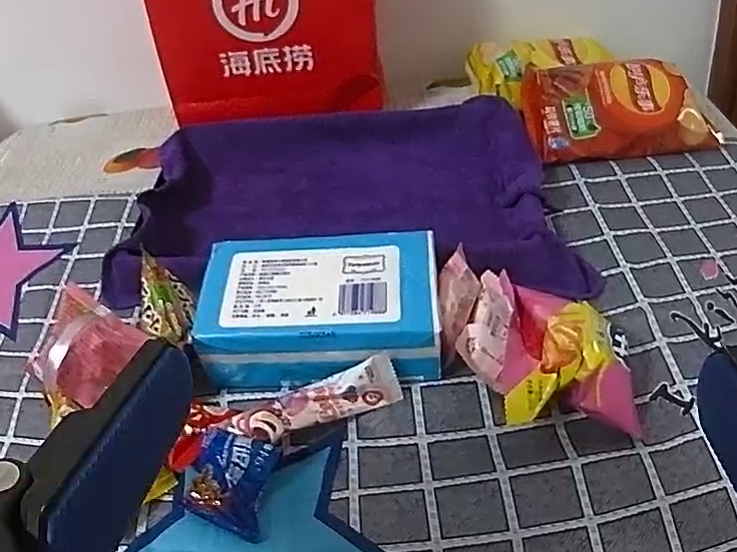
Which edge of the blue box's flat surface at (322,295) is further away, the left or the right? Left
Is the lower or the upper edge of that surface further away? Upper
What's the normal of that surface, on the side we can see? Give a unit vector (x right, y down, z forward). (-0.11, -0.65, -0.75)
